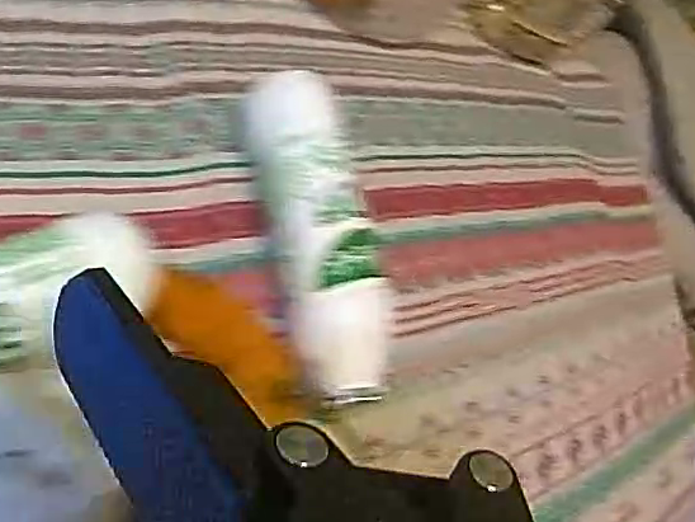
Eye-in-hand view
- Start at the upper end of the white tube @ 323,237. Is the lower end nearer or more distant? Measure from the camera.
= Nearer
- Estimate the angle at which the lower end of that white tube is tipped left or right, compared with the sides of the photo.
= Right by 14°
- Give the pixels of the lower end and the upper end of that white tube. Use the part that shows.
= 356,405 and 275,73
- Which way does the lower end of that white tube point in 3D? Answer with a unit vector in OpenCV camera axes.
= [0.29, 0.93, -0.24]
